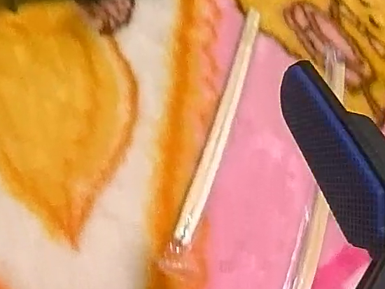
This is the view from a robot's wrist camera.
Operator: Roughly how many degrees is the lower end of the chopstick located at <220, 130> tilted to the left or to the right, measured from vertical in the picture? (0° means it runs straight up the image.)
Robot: 18° left
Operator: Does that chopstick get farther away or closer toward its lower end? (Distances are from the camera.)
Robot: Closer
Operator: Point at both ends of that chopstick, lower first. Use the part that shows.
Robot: <176, 246> and <255, 10>
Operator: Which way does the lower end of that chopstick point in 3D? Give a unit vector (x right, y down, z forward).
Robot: (-0.28, 0.77, -0.58)
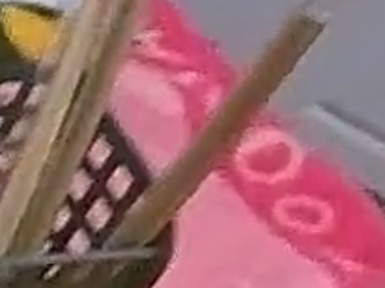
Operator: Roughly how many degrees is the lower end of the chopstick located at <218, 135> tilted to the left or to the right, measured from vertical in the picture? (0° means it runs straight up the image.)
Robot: 39° left
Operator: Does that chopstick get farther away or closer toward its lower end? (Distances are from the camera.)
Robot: Farther away
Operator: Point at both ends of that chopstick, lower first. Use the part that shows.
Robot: <116, 254> and <314, 11>
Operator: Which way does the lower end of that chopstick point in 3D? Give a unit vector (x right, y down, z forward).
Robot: (-0.60, 0.72, 0.36)
